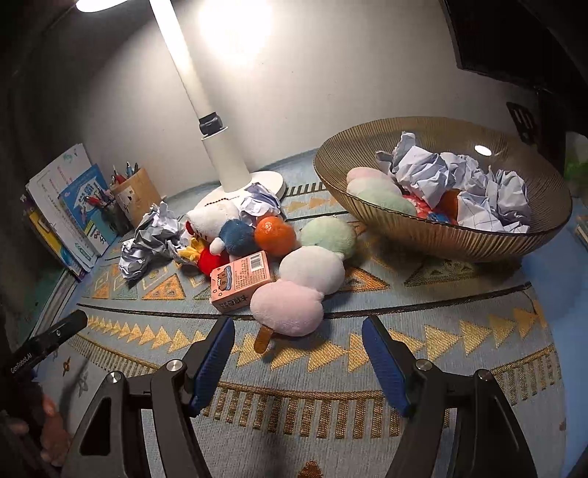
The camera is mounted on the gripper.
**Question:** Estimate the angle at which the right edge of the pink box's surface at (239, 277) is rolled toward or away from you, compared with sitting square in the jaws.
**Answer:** Toward by 16°.

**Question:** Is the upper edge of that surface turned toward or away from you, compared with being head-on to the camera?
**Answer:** Away.

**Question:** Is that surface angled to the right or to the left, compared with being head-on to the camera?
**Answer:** Left.

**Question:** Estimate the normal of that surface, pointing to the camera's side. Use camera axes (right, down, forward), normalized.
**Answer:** [-0.28, -0.74, -0.61]

